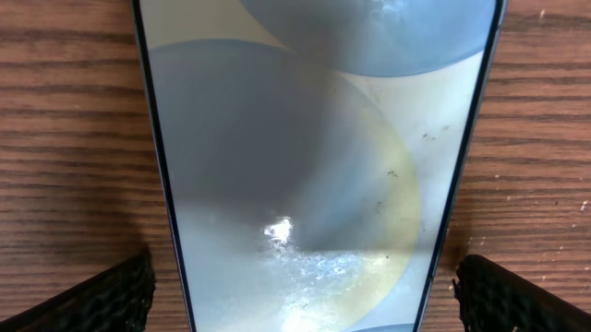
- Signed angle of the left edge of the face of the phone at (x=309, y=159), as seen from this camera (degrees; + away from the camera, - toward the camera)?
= -3
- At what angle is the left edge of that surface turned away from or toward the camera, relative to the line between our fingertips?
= toward the camera by 1°
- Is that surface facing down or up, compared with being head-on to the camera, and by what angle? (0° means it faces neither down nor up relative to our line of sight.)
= down by 22°
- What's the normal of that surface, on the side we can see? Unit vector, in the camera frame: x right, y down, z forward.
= x=0.01, y=0.39, z=-0.92
